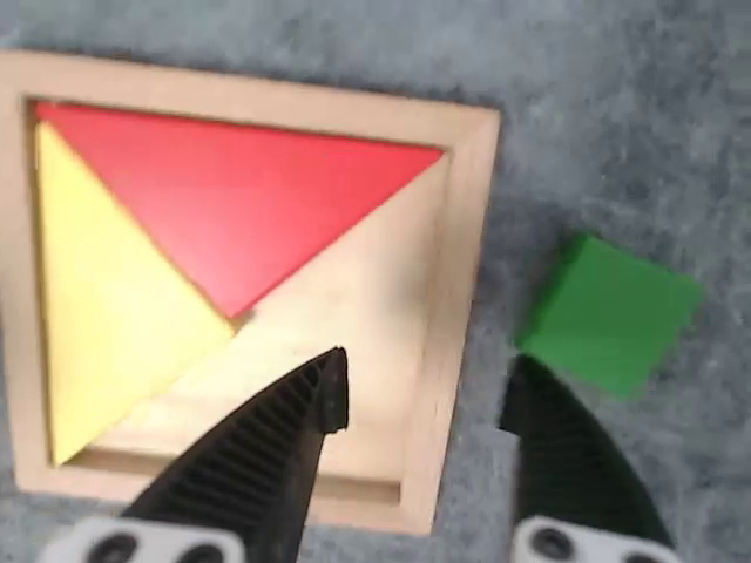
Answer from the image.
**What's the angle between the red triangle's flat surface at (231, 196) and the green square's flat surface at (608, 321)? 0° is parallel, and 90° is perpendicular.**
1 deg.

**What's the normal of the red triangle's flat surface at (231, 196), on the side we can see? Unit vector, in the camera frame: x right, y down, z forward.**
(-0.03, 0.26, -0.96)

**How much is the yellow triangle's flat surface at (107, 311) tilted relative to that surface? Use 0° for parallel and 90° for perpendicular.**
1 deg.

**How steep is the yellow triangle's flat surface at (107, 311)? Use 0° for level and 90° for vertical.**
2 deg.

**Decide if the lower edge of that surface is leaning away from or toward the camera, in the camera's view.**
Away from the camera.

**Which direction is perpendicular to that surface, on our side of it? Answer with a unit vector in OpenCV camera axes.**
(-0.04, 0.24, -0.97)

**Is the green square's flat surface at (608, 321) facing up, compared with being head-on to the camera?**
No.

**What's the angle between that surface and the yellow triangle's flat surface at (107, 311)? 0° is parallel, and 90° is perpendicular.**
1 deg.

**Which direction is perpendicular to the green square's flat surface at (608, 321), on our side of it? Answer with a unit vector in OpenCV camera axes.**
(-0.02, 0.25, -0.97)

